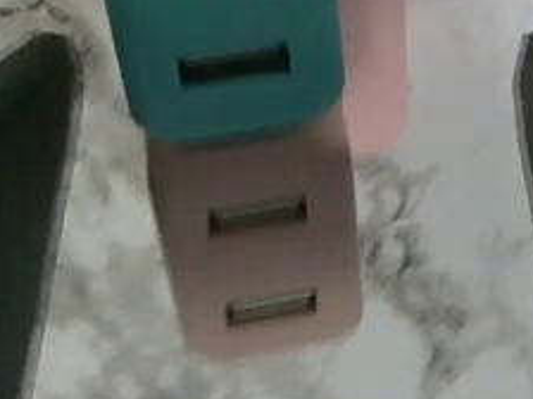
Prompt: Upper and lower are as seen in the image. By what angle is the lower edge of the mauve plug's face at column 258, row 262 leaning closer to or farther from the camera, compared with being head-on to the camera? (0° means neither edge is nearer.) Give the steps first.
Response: Normal (right, down, forward): (0.12, 0.71, -0.70)
Result: Farther by 49 deg.

